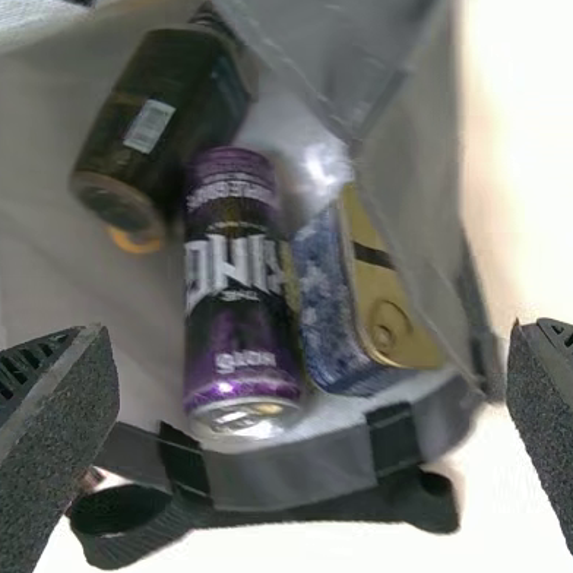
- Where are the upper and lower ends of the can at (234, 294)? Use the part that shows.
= (224, 148) and (245, 439)
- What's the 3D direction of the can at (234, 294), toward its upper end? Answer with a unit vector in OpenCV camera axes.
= (-0.10, -0.86, 0.49)
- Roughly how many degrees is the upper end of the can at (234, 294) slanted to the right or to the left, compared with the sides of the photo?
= left by 4 degrees
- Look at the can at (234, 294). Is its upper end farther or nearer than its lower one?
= farther
